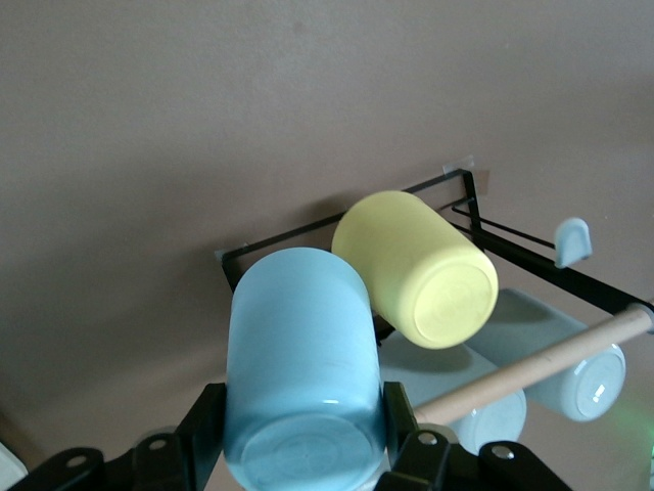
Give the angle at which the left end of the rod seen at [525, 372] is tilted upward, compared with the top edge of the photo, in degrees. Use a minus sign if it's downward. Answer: -25
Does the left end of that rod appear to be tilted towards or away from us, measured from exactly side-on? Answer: towards
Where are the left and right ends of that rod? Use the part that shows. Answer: [418, 422] and [651, 314]
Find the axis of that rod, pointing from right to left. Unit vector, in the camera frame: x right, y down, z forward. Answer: [-0.93, 0.32, -0.18]
